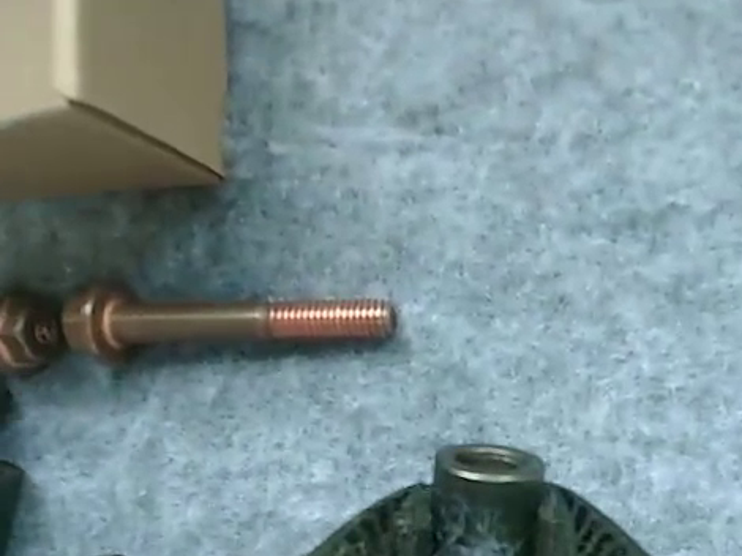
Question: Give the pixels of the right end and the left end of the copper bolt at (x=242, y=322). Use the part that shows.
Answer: (x=395, y=321) and (x=62, y=324)

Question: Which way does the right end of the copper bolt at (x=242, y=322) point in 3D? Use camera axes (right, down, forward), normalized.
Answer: [0.96, -0.03, -0.27]

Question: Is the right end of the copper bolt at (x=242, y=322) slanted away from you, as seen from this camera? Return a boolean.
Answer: False

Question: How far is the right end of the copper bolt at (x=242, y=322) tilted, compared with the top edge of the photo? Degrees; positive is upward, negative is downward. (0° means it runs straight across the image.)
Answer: 1

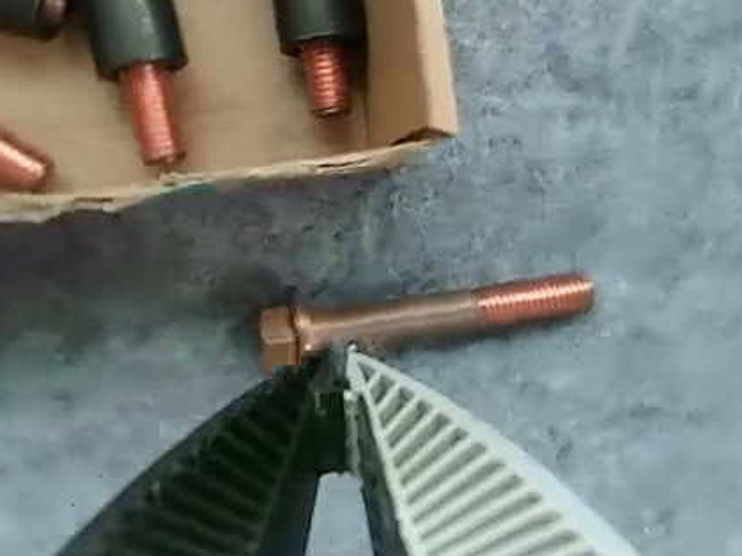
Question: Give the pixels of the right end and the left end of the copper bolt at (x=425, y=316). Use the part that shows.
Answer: (x=594, y=292) and (x=259, y=339)

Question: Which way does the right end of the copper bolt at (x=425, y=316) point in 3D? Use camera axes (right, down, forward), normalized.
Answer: [0.97, -0.12, 0.22]

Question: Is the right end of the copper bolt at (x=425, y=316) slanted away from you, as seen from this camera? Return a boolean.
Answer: True

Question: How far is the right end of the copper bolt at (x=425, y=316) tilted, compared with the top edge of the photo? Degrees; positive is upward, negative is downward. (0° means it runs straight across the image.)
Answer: 8

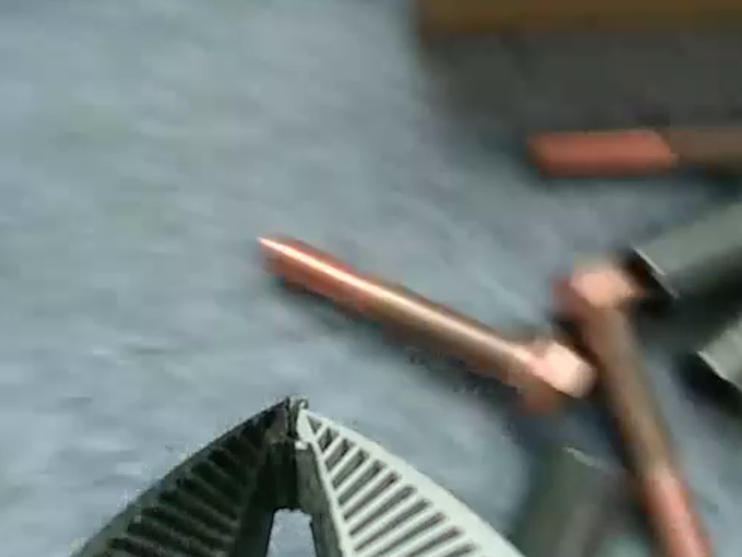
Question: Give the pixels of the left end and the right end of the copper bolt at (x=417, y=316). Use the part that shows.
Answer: (x=258, y=245) and (x=588, y=392)

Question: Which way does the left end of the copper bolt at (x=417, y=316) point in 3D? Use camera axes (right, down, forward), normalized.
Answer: [-0.89, -0.40, 0.21]

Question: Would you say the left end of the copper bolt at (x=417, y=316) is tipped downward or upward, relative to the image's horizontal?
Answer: Up

